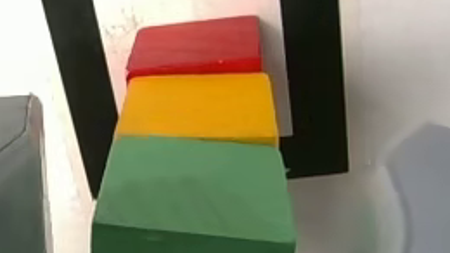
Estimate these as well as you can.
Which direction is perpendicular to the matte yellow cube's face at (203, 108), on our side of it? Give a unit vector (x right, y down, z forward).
(0.01, -0.88, -0.47)
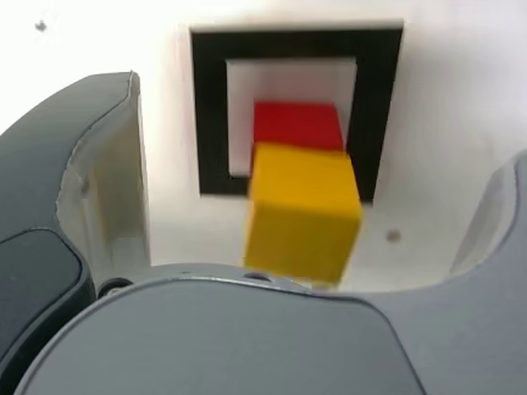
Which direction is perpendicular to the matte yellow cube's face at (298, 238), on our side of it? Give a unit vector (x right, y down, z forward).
(-0.01, 0.60, -0.80)
